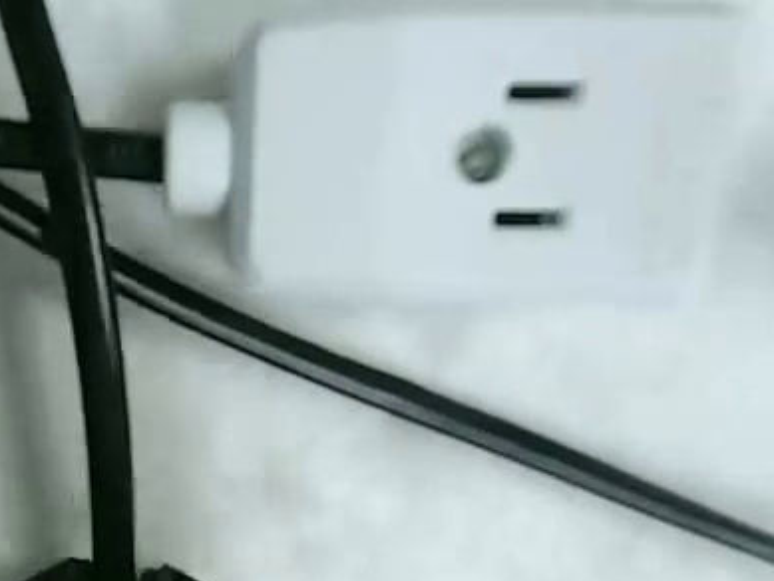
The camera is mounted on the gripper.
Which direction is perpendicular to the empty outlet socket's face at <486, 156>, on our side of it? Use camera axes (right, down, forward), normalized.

x=0.20, y=0.10, z=-0.97

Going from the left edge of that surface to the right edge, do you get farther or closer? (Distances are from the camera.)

Farther

